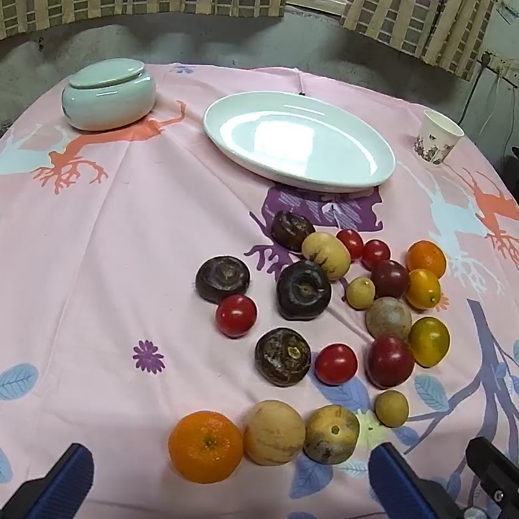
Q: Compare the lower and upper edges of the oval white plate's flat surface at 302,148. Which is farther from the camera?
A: the upper edge
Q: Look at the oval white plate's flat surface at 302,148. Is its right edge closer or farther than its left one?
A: farther
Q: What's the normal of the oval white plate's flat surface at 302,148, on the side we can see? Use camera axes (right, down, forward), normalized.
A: (0.15, -0.62, -0.77)
